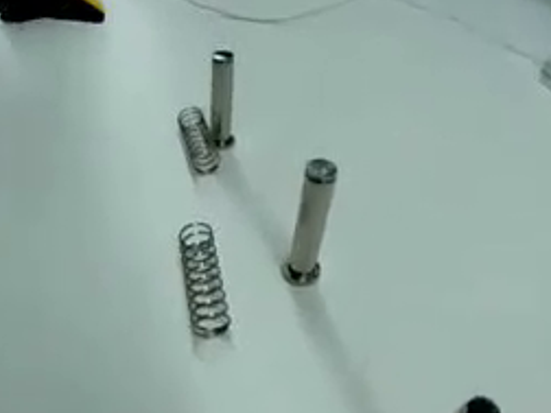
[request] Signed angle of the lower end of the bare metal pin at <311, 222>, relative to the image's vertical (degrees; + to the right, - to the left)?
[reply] -12
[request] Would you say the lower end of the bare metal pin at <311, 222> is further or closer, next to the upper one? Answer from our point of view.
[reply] Further
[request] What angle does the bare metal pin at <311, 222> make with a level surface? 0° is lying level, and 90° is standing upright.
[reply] 90 degrees
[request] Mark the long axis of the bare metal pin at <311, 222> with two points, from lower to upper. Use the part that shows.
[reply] <297, 285> and <324, 159>
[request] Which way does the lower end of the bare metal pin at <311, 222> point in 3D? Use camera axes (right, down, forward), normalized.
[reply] [-0.09, 0.74, 0.67]
